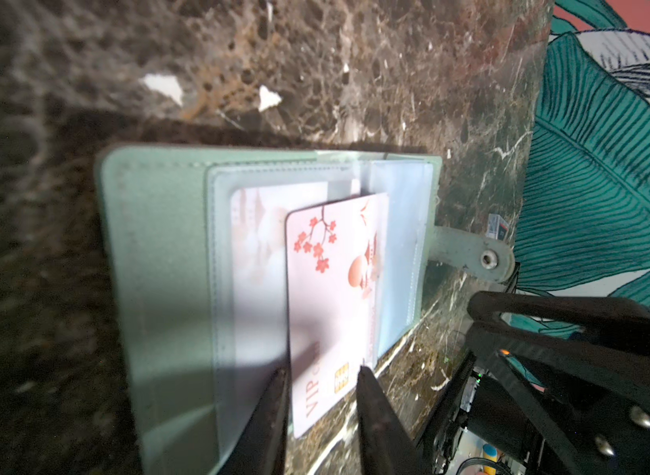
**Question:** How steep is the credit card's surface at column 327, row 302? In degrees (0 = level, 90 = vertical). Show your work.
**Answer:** Normal (right, down, forward): (0.70, 0.24, -0.67)
Up: (0.72, 0.20, -0.67)
Result: 2°

